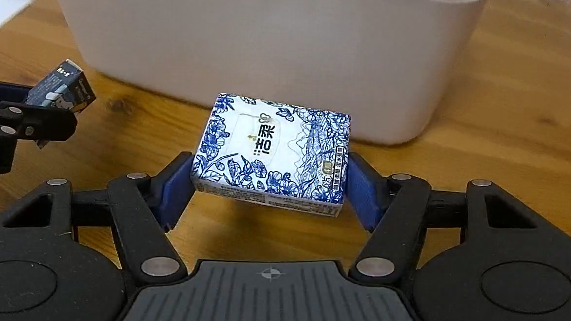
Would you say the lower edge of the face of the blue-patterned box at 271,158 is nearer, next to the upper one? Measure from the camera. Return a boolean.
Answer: True
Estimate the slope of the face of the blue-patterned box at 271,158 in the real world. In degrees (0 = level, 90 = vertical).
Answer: 8 degrees
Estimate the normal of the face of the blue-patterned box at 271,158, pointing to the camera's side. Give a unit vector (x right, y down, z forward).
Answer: (0.03, -0.45, -0.89)
